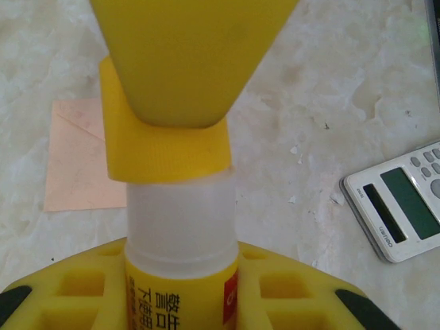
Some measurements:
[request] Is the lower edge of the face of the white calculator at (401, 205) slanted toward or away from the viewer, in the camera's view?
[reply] toward the viewer
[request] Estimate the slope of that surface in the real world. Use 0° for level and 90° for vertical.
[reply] 2 deg
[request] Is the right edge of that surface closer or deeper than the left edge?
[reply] deeper
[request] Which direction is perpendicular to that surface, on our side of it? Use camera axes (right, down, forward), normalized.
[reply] (0.09, -0.31, -0.95)
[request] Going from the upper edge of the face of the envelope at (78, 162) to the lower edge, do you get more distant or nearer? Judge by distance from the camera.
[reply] nearer
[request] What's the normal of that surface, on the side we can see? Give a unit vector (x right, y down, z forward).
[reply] (0.10, -0.29, -0.95)
